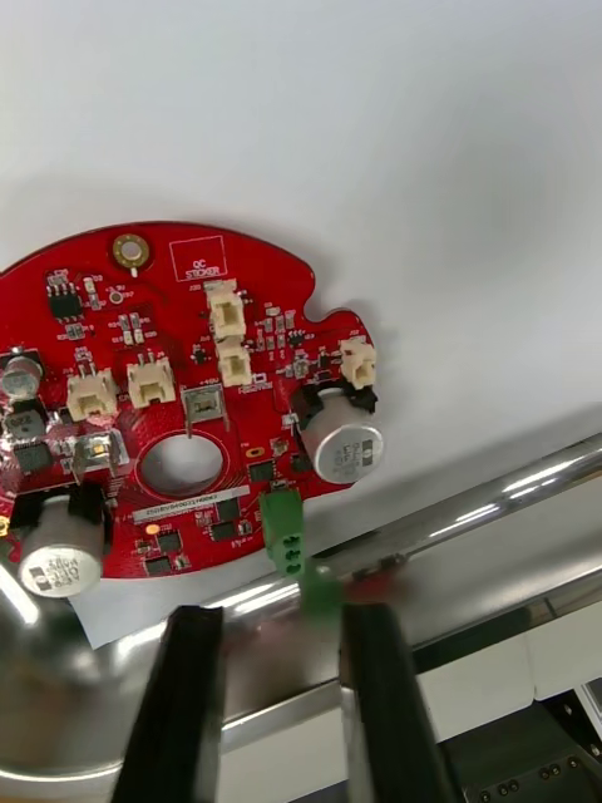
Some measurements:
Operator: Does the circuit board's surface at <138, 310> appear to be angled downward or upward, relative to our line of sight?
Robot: down
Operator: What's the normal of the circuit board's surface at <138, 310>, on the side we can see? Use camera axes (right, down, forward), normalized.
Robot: [0.23, 0.56, -0.80]
